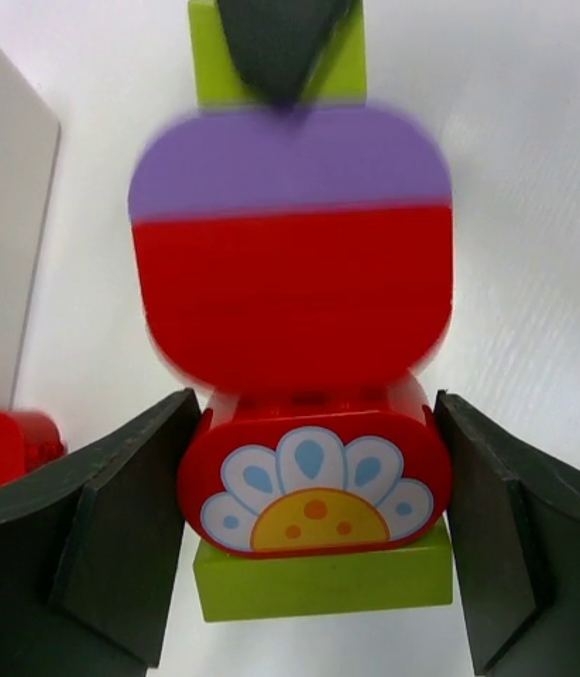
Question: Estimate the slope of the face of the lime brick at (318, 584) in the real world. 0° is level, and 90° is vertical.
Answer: 23 degrees

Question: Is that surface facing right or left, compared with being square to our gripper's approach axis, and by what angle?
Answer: right by 1 degree

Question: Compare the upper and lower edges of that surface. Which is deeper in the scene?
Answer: the lower edge

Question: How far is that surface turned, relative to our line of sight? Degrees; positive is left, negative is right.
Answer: 2

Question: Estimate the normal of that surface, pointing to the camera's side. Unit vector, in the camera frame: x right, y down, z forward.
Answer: (-0.08, 0.25, -0.96)

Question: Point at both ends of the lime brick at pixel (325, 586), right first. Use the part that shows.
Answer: (455, 576) and (193, 595)

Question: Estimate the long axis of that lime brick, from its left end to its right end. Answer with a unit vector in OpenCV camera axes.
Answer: (0.99, -0.08, -0.10)

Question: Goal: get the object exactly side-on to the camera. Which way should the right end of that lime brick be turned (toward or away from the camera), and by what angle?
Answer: turn it away from the camera by 4 degrees

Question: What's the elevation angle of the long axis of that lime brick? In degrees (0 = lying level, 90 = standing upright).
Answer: 4 degrees

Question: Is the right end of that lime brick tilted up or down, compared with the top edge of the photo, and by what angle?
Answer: up by 4 degrees

